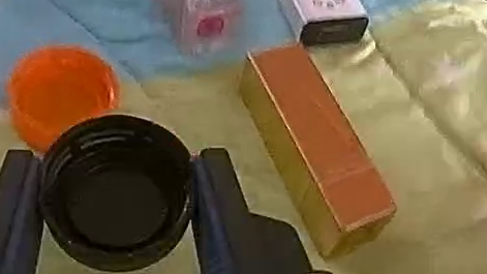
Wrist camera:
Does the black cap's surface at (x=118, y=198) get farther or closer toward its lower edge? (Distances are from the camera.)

Closer.

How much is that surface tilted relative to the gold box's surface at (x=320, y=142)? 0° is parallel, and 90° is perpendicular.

8°.

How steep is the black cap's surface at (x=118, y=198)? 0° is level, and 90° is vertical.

10°.

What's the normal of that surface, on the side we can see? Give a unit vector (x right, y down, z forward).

x=0.17, y=-0.41, z=-0.90

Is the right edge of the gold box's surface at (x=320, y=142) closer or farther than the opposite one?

Farther.

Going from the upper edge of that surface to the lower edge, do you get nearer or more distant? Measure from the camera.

Nearer.

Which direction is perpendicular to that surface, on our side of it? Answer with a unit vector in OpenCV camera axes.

x=0.15, y=-0.53, z=-0.83

